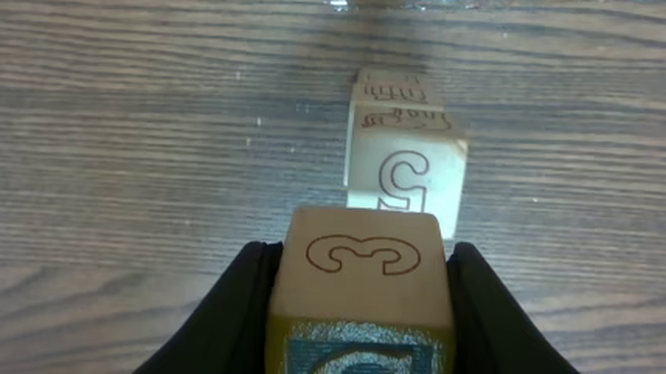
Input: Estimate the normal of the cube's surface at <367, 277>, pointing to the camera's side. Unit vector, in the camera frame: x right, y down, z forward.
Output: x=0.06, y=-0.82, z=-0.56
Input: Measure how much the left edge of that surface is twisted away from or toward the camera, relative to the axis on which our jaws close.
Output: Toward the camera by 4°
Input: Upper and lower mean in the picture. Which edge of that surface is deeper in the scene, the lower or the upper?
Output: The upper edge
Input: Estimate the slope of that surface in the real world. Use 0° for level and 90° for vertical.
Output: 79°
